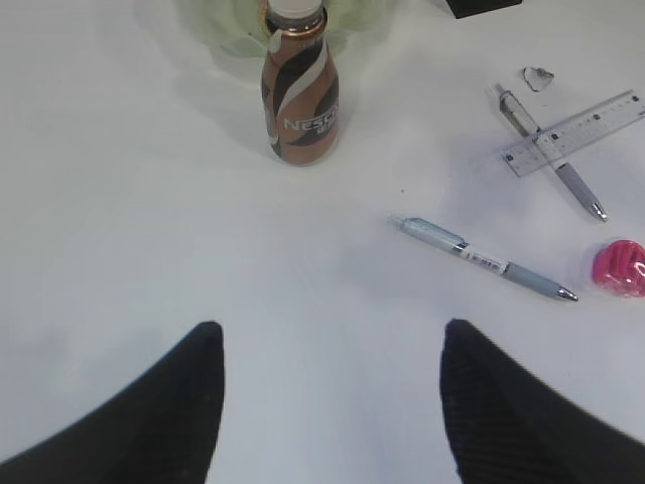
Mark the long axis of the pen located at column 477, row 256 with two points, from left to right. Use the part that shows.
column 390, row 215 and column 576, row 302
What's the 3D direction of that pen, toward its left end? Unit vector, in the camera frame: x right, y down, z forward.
[-0.88, -0.44, 0.18]
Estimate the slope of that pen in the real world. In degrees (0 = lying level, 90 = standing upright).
1°.
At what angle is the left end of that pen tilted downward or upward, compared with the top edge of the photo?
25° up.
